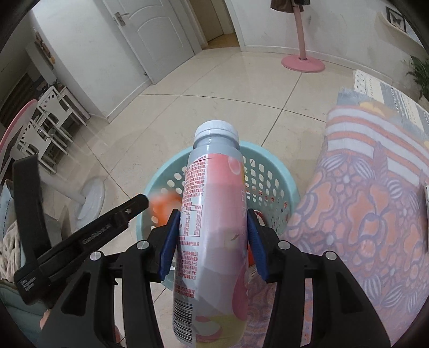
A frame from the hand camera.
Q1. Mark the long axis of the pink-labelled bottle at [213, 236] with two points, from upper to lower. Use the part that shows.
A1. [216, 120] and [210, 347]

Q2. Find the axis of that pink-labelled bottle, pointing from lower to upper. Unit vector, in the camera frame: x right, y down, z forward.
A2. (0.03, -0.85, 0.52)

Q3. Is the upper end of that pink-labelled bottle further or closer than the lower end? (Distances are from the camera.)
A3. further

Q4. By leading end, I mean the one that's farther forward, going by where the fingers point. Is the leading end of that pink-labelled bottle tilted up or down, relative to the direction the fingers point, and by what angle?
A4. up by 44°

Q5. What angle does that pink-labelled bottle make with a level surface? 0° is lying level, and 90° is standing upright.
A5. 0°

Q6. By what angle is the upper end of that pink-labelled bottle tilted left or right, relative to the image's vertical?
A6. right by 2°

